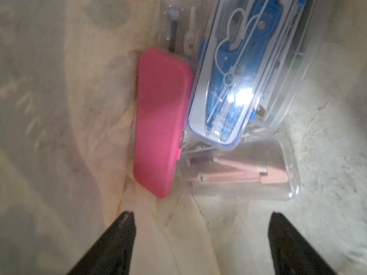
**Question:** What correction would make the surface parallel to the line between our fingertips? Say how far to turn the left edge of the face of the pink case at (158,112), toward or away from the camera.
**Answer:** turn it 26° toward the camera

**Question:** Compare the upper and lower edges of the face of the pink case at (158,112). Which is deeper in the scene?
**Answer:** lower

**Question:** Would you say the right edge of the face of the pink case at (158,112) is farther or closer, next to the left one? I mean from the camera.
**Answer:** closer

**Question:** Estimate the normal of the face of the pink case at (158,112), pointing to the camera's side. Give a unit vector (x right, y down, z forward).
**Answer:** x=-0.54, y=0.45, z=-0.71

